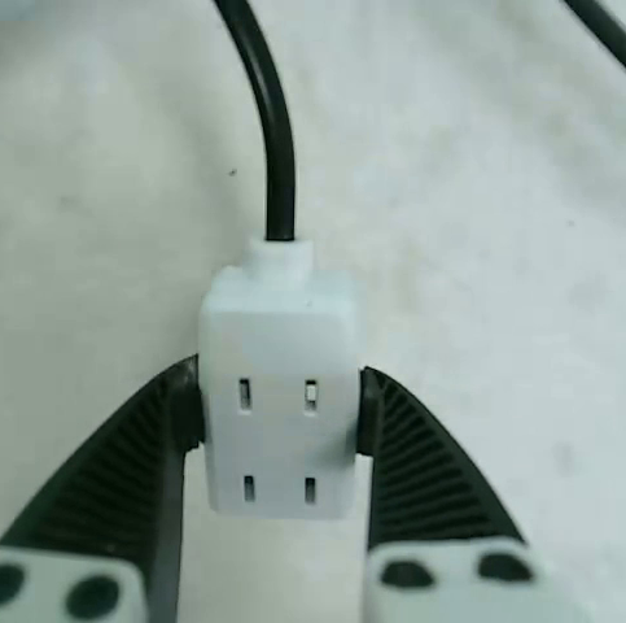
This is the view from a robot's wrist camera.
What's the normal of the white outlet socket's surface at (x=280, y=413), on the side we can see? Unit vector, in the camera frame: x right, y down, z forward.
x=-0.08, y=0.36, z=-0.93
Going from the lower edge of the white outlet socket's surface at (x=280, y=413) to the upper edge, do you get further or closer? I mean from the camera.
Closer.
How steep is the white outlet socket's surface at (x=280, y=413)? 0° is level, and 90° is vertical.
3°.
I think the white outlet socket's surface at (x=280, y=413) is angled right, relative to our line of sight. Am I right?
No.
